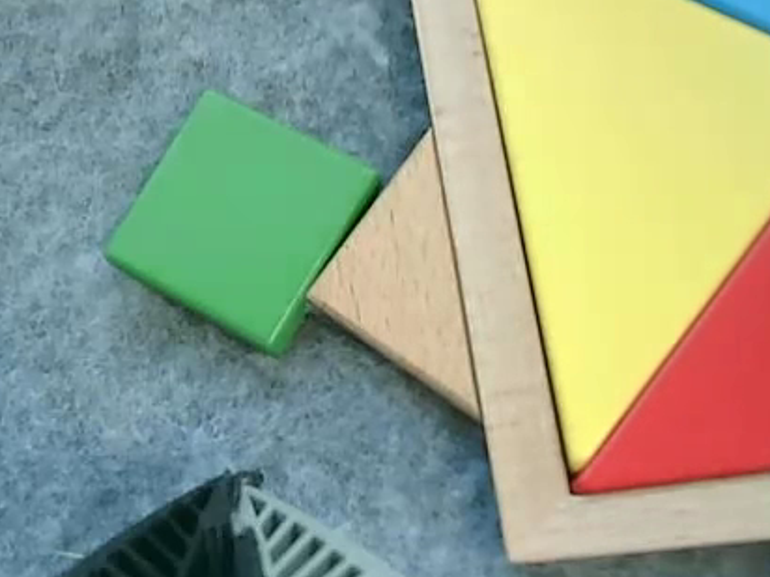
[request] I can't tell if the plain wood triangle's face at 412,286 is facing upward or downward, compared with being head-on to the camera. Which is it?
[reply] up
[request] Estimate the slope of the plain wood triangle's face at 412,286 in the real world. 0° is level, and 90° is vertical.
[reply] 3°
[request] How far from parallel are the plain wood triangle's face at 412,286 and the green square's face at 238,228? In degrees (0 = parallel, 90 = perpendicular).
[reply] 1°
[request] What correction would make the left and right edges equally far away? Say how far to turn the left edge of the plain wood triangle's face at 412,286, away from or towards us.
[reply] turn it 2° towards us
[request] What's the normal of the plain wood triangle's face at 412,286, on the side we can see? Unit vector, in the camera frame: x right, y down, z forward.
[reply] [-0.07, -0.26, -0.96]
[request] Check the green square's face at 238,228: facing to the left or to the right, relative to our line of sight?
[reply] left
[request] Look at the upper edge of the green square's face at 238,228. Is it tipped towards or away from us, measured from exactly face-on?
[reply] away
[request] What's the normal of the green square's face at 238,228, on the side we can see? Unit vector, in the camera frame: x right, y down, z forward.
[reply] [-0.08, -0.26, -0.96]
